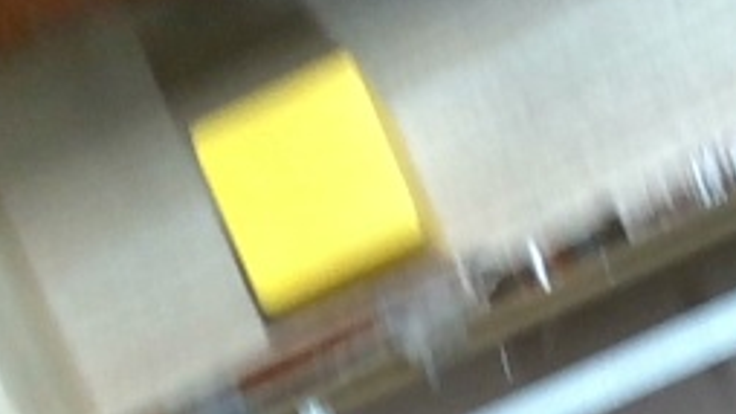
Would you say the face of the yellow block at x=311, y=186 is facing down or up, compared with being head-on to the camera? Up
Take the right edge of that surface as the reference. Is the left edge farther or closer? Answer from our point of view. Farther
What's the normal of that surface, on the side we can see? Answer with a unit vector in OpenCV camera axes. [-0.21, -0.18, -0.96]
